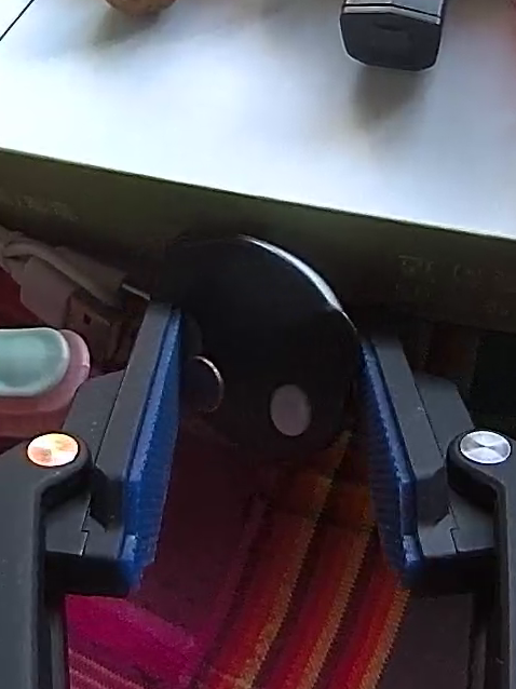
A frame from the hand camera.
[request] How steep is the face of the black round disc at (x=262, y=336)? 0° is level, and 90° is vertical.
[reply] 40°
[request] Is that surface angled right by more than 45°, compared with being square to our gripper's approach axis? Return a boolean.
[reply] false
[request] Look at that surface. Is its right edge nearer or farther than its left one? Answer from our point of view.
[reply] nearer
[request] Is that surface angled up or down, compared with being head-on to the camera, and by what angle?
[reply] 13° down
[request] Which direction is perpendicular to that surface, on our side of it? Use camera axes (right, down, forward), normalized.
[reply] [-0.44, 0.21, -0.87]
